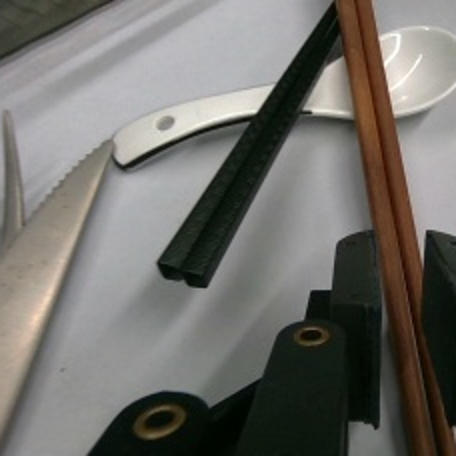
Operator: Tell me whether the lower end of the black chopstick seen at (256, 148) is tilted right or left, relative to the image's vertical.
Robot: left
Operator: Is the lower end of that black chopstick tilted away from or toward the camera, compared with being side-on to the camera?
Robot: toward the camera
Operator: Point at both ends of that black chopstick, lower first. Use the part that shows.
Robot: (177, 282) and (339, 9)
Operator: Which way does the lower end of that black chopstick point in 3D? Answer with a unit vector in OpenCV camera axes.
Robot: [-0.40, 0.74, -0.54]
